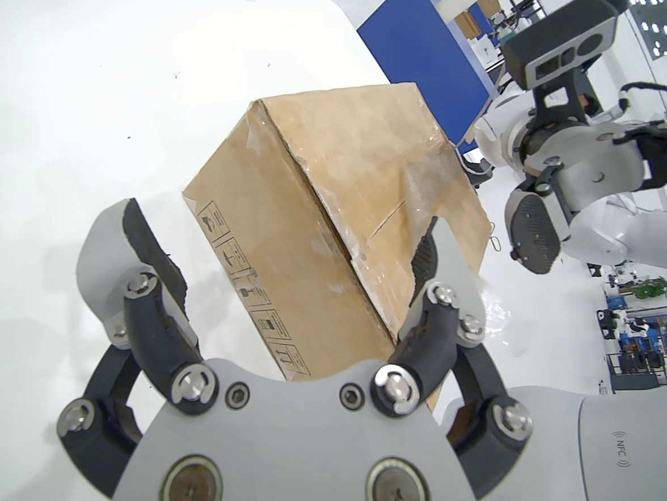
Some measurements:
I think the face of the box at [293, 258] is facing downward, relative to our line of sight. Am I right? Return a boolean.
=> true
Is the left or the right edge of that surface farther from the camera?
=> left
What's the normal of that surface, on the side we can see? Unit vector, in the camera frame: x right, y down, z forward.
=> (-0.50, 0.45, -0.74)
